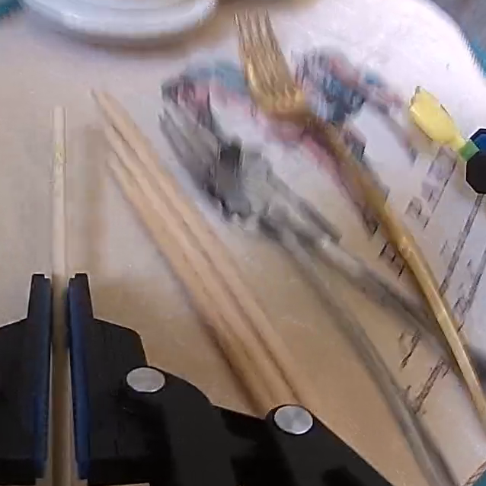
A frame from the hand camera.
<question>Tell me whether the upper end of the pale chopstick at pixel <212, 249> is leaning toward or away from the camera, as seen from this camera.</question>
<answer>away from the camera</answer>
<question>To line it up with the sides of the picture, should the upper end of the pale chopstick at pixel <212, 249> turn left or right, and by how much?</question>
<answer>turn it right by 34 degrees</answer>
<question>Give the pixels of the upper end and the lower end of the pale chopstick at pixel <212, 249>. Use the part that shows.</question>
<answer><98, 90> and <316, 413></answer>
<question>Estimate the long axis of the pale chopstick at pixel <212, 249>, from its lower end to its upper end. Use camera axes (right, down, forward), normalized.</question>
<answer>[-0.58, -0.79, 0.21]</answer>
